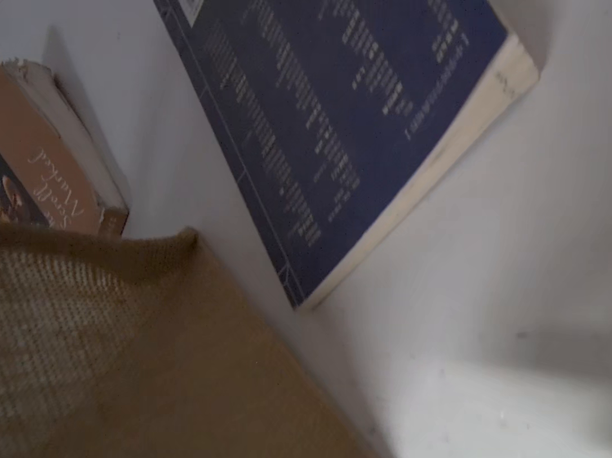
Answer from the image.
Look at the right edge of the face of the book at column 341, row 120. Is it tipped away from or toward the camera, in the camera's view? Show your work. Normal (right, down, forward): x=-0.83, y=-0.02, z=-0.56
Result: toward the camera
